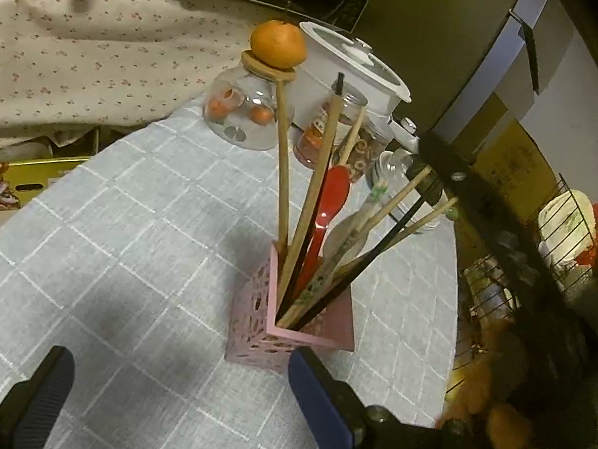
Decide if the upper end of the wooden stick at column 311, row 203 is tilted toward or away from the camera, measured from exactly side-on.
toward
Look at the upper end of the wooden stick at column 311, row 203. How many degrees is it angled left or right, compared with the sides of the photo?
16 degrees right
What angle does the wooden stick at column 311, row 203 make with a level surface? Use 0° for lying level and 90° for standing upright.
66 degrees
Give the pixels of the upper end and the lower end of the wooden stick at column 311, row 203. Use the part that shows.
column 336, row 94 and column 275, row 310
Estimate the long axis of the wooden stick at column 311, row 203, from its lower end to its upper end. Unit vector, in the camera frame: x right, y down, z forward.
[0.26, -0.85, -0.47]
